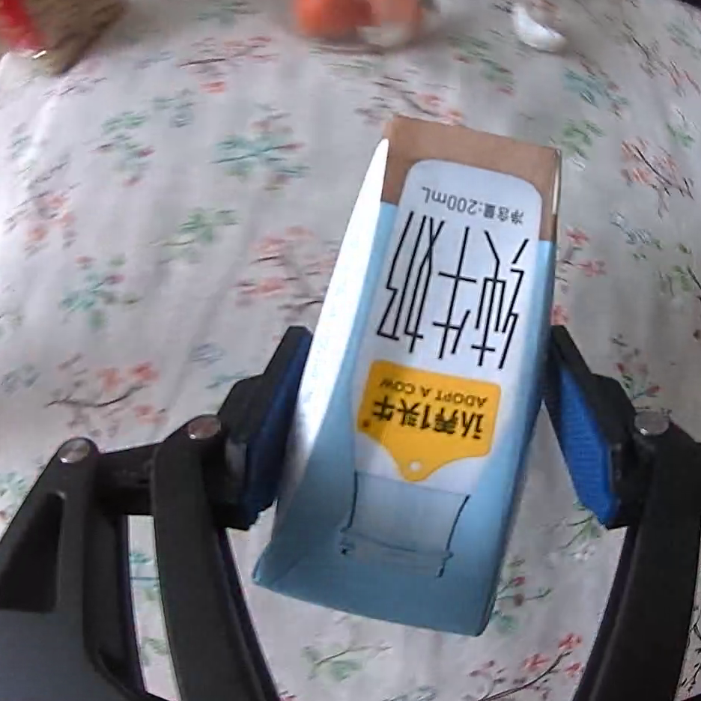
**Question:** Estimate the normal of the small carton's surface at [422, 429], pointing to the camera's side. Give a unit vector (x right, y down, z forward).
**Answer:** x=-0.06, y=-0.20, z=-0.98

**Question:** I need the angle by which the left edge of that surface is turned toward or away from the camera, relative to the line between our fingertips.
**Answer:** 4 degrees toward

